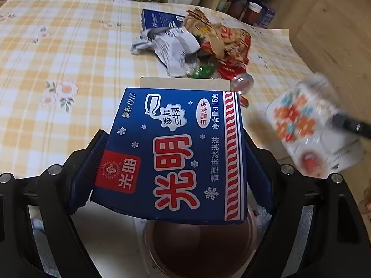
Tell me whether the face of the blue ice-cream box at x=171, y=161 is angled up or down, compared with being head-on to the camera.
Up.

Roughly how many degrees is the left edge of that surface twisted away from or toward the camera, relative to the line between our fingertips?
Away from the camera by 4°.

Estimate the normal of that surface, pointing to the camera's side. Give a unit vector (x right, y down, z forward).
(0.00, -0.51, -0.86)

